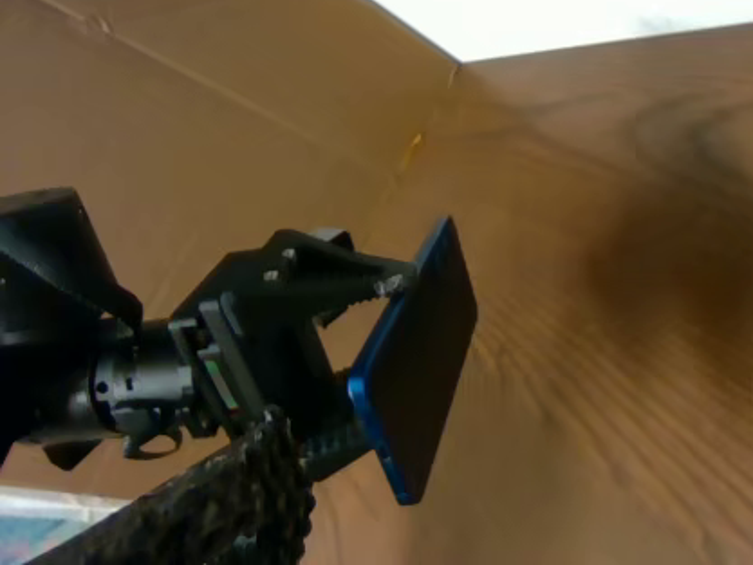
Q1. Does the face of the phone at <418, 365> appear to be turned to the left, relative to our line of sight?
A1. nope

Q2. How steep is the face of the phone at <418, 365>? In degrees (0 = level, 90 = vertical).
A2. 54 deg

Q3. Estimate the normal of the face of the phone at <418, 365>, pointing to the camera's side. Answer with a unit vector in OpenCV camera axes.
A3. (0.89, -0.10, -0.44)

